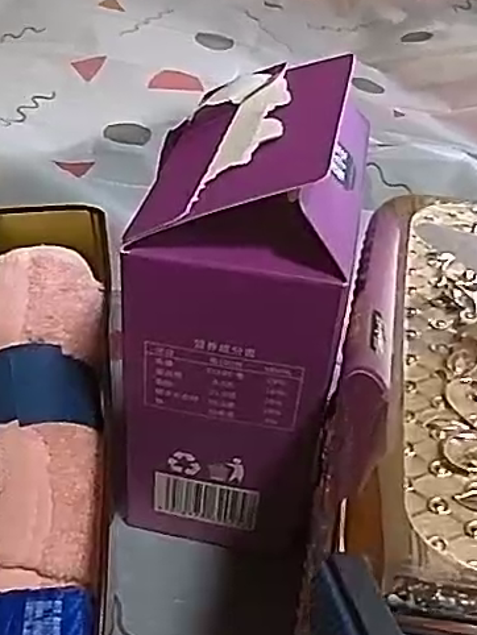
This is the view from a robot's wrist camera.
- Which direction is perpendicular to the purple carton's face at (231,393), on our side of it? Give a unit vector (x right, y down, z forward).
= x=-0.16, y=0.59, z=-0.79
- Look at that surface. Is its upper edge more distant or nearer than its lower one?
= Nearer.
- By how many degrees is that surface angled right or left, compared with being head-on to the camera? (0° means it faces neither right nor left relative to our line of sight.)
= 13 degrees left.
